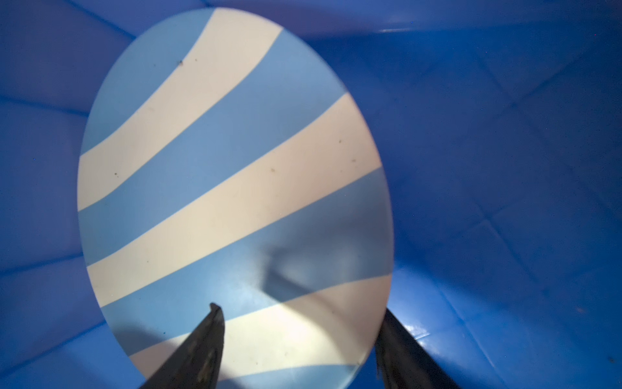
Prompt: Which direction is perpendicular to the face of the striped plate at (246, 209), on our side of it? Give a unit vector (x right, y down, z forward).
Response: (-0.32, 0.11, -0.94)

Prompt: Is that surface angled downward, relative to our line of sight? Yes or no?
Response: yes

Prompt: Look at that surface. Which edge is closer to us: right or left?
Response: right

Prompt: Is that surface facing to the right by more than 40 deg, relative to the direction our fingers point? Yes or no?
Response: no

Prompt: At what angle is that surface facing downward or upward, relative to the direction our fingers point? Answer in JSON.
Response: {"direction": "up", "degrees": 20}

